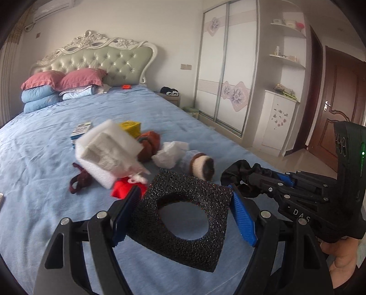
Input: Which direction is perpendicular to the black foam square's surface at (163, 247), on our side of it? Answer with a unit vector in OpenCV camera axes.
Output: x=0.03, y=-0.80, z=-0.60
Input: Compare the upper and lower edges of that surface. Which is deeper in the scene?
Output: Upper.
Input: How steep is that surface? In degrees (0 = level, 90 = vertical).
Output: 9°.
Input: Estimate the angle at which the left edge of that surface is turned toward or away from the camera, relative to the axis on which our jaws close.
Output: 1° toward.
